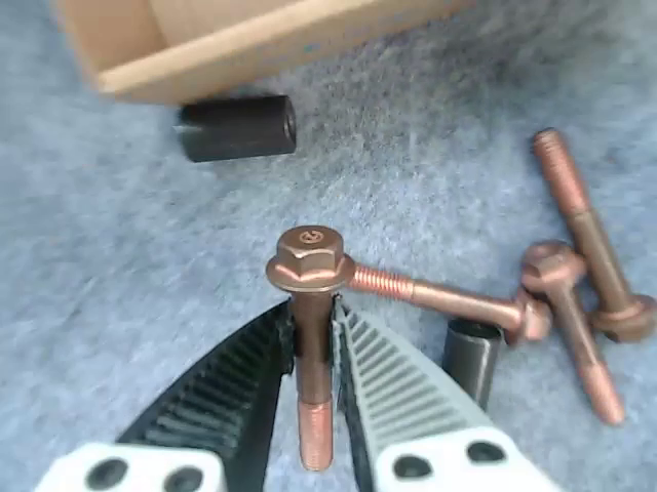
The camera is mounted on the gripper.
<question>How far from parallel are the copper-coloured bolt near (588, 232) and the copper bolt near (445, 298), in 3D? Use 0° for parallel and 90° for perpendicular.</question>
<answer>49 degrees</answer>
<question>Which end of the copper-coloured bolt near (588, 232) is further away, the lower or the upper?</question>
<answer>the lower end</answer>
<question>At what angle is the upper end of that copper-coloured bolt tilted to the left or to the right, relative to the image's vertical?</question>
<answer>25 degrees to the left</answer>
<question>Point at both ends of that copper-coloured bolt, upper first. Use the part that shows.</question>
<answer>(540, 132) and (638, 340)</answer>
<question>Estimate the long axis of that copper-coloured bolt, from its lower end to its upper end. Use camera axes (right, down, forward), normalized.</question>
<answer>(-0.47, -0.88, -0.11)</answer>
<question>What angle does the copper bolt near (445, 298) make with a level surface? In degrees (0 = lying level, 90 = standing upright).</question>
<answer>5 degrees</answer>
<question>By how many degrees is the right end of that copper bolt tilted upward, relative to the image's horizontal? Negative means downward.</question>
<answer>-15</answer>
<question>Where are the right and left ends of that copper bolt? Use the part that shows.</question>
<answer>(550, 327) and (351, 274)</answer>
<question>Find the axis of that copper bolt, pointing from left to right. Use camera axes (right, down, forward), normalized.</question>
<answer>(0.96, 0.25, -0.11)</answer>
